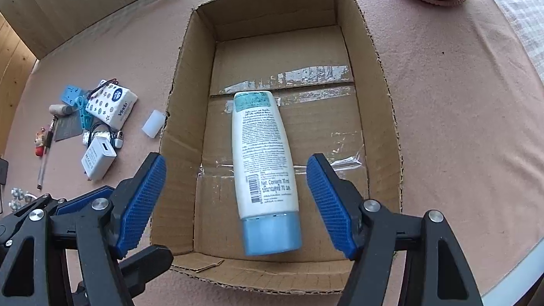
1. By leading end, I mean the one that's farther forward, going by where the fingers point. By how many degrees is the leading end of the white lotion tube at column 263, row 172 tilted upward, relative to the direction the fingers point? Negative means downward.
37
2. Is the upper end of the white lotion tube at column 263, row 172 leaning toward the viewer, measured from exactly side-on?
No.
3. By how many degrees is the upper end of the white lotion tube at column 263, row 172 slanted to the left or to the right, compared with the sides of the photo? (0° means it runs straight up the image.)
To the left by 8 degrees.
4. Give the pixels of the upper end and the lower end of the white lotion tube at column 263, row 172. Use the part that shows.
column 251, row 90 and column 273, row 253
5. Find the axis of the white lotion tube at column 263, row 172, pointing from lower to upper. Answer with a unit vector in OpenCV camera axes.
[-0.16, -0.91, 0.38]
